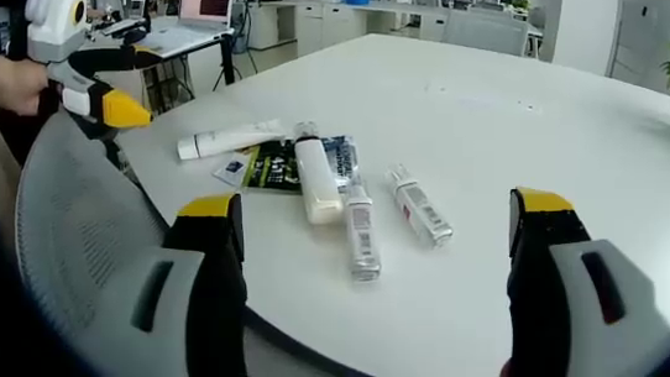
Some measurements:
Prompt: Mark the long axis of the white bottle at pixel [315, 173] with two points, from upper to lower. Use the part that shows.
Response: [303, 123] and [329, 223]

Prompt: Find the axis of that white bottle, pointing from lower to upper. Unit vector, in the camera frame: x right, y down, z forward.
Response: [-0.22, -0.72, 0.66]

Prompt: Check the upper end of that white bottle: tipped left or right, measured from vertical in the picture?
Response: left

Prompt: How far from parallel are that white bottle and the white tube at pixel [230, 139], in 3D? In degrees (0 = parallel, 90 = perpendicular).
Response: 71°

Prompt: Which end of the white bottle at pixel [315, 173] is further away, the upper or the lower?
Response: the upper end

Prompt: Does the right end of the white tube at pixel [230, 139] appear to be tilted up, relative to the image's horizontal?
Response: yep

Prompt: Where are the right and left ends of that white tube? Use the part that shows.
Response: [283, 127] and [177, 150]

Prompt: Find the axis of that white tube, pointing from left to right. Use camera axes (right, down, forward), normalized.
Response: [0.85, -0.36, 0.38]

